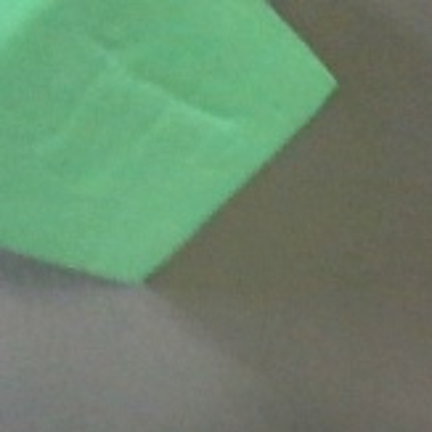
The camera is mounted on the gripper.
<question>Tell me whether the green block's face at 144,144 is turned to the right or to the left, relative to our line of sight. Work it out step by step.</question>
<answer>Normal (right, down, forward): (0.58, 0.69, -0.44)
Result: Right</answer>
